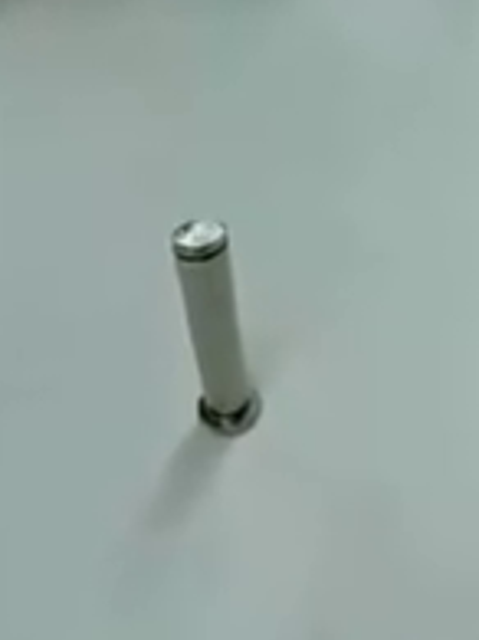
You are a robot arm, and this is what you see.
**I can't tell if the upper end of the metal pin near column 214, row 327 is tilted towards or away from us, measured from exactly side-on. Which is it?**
Towards

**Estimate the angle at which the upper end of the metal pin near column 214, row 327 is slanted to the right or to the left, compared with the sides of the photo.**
Left by 9°

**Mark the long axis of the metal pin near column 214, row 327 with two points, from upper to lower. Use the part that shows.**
column 198, row 219 and column 234, row 434

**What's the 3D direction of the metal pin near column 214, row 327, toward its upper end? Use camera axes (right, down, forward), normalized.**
(-0.10, -0.72, -0.69)

